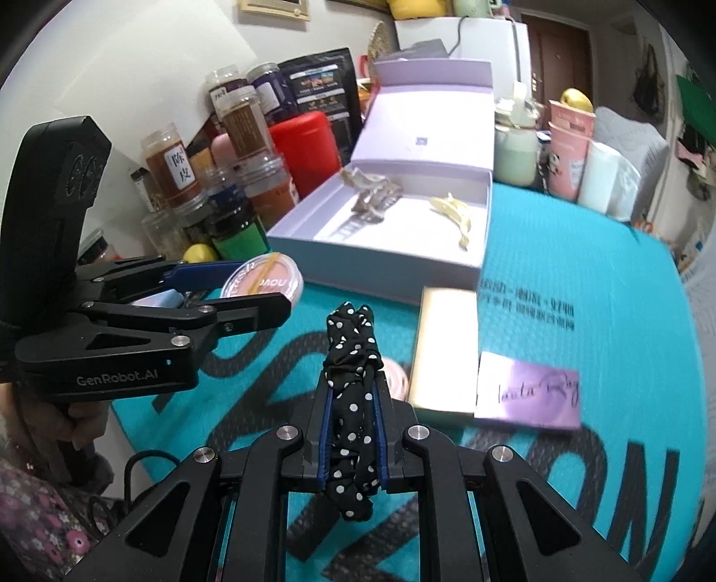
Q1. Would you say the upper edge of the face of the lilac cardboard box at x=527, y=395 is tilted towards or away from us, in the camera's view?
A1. Away from us

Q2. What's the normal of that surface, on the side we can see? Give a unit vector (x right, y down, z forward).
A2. (-0.19, -0.69, -0.70)

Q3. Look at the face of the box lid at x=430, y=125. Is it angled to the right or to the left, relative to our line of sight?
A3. To the left

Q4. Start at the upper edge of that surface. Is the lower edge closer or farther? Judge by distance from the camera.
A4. Closer

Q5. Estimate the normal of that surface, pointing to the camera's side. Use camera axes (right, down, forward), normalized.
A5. (-0.36, -0.25, -0.90)

